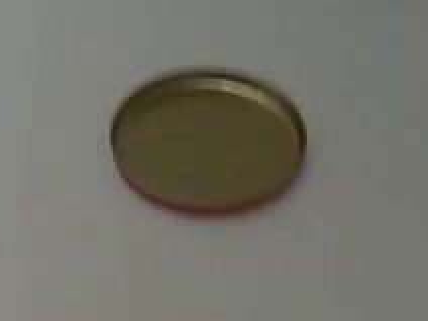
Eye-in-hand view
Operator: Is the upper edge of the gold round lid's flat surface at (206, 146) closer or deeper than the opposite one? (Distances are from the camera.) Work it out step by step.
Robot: Normal (right, down, forward): x=0.09, y=-0.72, z=-0.69
Result: deeper
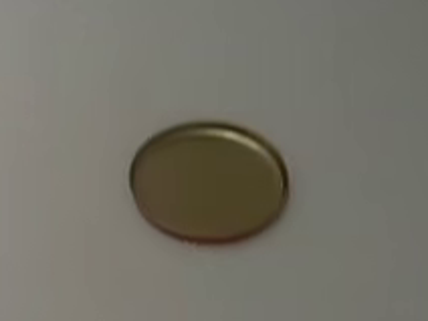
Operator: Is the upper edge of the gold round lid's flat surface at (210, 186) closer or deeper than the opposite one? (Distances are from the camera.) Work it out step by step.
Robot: Normal (right, down, forward): x=0.07, y=-0.65, z=-0.76
Result: deeper
